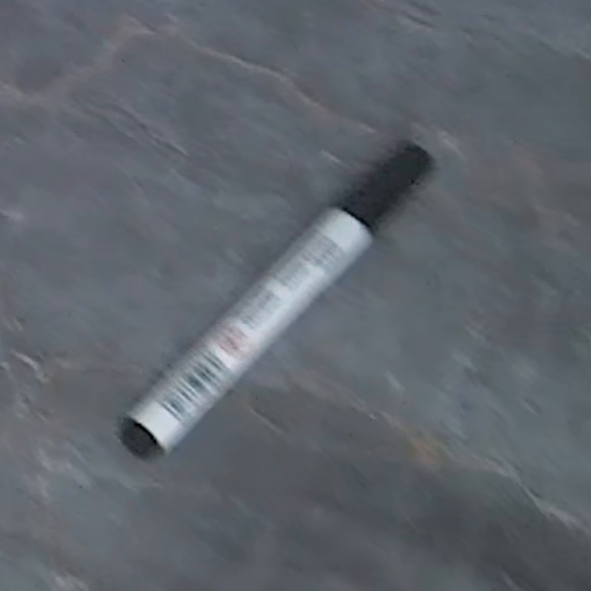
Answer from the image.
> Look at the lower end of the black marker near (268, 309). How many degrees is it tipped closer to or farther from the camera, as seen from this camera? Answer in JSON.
{"direction": "closer", "degrees": 28}
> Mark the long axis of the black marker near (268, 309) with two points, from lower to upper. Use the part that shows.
(130, 451) and (423, 149)
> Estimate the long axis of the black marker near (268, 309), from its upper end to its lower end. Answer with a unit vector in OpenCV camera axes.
x=-0.59, y=0.65, z=-0.47
